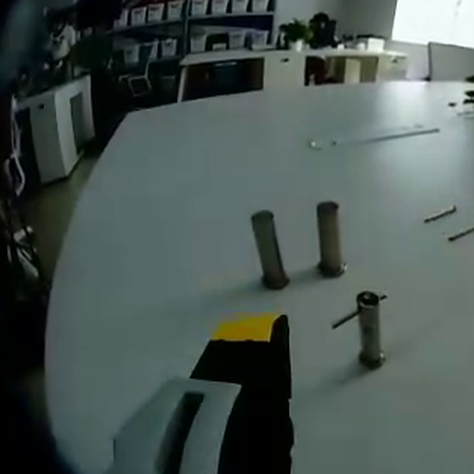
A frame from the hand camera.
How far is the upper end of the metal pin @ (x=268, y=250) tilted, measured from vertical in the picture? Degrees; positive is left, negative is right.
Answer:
12
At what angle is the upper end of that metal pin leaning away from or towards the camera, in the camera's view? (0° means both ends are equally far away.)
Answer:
36° towards
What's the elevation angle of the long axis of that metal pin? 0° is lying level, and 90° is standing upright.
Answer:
88°
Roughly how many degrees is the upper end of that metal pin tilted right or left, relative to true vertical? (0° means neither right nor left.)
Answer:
0°
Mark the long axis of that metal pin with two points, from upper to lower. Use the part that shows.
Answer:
(x=261, y=211) and (x=277, y=289)
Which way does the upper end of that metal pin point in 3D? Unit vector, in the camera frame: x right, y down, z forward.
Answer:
x=-0.20, y=-0.83, z=-0.53
